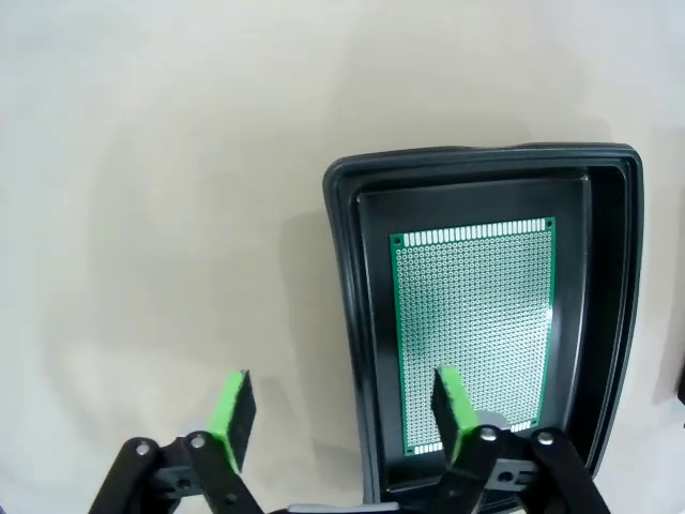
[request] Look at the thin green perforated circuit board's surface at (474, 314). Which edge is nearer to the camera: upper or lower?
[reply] the upper edge
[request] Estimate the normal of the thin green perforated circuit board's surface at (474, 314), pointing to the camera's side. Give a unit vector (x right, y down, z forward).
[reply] [0.04, 0.22, -0.98]
